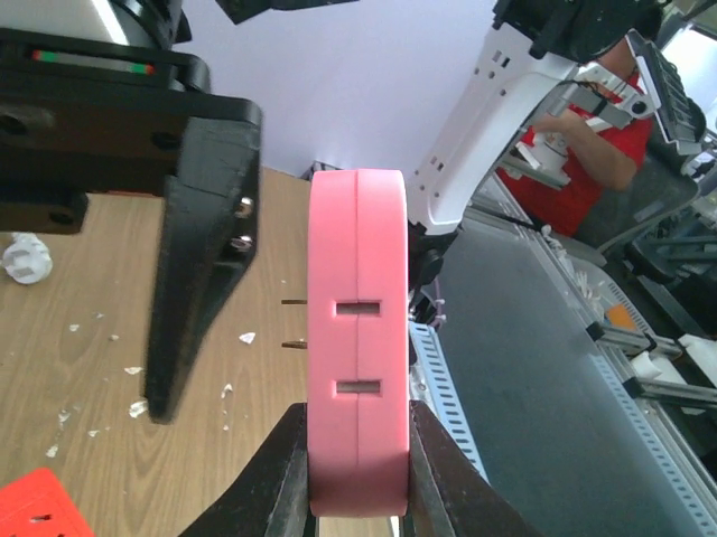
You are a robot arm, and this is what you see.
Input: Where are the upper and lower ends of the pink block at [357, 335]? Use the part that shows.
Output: [359, 170] and [354, 516]
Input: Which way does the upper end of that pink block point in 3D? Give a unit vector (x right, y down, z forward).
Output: x=0.01, y=-1.00, z=0.09
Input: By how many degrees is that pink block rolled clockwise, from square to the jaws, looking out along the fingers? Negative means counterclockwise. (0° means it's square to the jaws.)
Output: 2
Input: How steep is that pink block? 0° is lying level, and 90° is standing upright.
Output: 39°
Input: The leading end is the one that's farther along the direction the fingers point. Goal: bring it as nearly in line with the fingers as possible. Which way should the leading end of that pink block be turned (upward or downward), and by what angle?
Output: Turn it 60° downward
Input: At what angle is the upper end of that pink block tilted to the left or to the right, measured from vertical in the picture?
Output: 1° to the right
